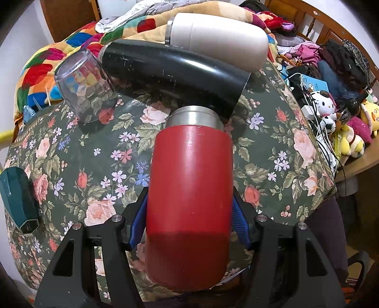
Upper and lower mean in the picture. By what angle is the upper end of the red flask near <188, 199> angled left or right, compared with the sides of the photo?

Right by 3°.

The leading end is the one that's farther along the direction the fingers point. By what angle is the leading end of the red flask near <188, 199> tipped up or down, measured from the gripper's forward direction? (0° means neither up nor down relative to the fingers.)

Up by 57°.

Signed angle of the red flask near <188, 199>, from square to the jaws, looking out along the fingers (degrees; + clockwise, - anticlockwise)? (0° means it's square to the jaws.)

4

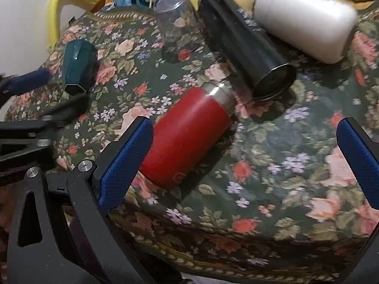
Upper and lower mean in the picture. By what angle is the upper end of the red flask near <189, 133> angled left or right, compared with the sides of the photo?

Right by 38°.

